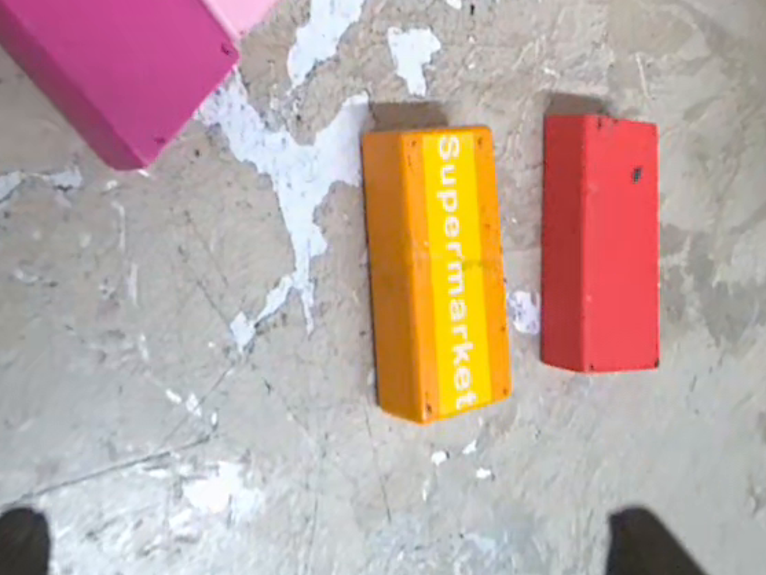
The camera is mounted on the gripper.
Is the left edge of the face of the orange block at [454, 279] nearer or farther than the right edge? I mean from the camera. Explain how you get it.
Normal (right, down, forward): [0.62, 0.09, -0.78]
Result: nearer
